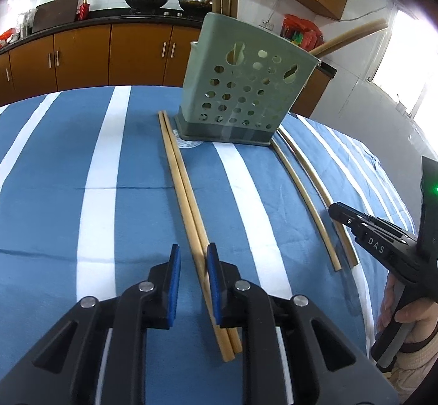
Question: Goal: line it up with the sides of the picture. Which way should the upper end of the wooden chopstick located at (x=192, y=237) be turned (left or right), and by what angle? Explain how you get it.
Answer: Ends: upper (x=160, y=111); lower (x=227, y=361)
Result: Turn it 15° right

